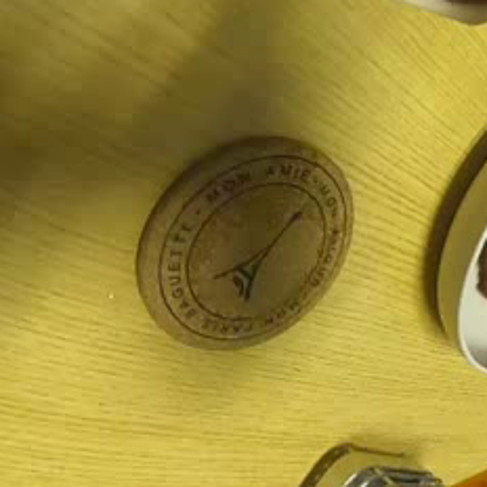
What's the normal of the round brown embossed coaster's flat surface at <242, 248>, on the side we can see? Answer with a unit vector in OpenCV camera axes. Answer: (0.48, 0.42, -0.77)
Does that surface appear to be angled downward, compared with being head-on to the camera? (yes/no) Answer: Yes
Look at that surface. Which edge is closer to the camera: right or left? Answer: Left
